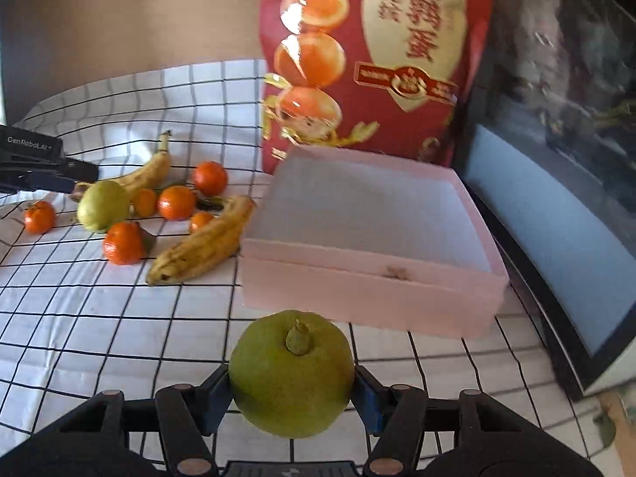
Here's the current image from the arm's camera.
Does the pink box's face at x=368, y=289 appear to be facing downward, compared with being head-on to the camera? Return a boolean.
True

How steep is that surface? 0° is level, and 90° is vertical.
87°.

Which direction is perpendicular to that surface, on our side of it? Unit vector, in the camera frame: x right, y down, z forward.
(-0.10, 0.53, -0.84)

